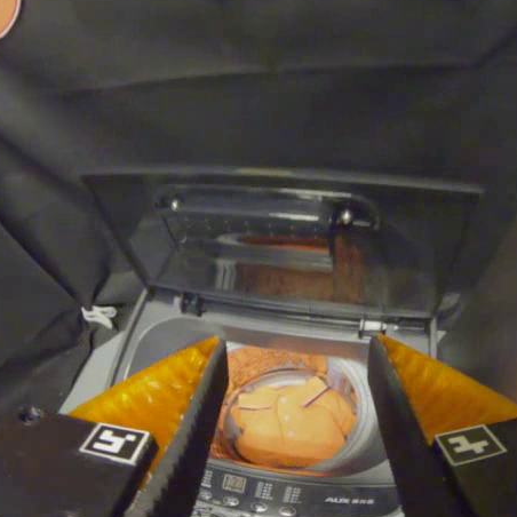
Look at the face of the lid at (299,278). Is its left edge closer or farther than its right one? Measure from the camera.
Farther.
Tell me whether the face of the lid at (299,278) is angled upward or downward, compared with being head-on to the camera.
Down.
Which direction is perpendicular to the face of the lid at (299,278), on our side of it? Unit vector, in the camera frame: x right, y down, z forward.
[-0.25, 0.77, -0.59]
